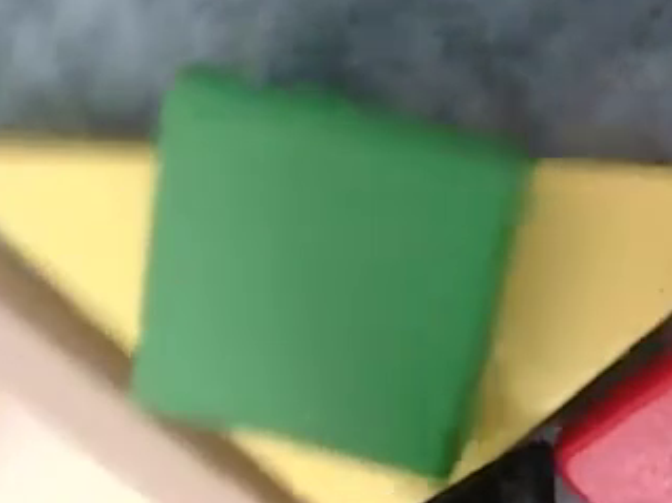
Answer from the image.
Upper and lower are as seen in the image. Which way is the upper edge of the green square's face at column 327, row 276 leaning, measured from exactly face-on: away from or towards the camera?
Towards the camera
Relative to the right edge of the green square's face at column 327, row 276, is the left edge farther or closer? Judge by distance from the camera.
Farther
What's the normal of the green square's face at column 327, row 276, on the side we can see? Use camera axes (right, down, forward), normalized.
[-0.30, 0.30, -0.90]
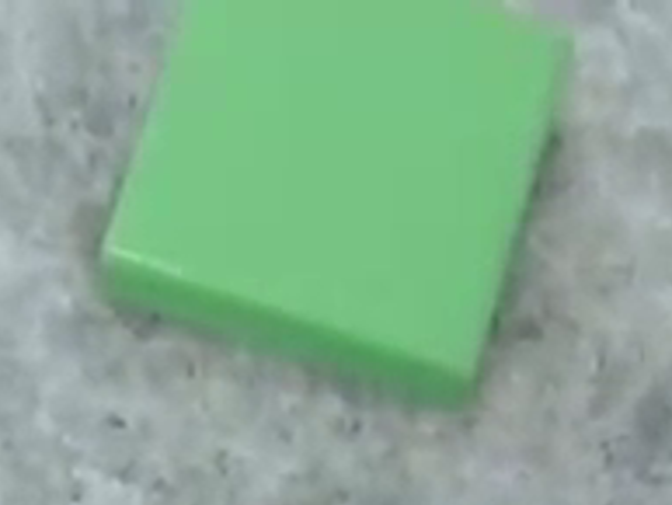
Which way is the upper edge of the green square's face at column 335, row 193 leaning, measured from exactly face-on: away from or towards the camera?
Away from the camera
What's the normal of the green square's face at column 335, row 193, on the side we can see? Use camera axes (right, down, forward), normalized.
[0.13, -0.37, -0.92]
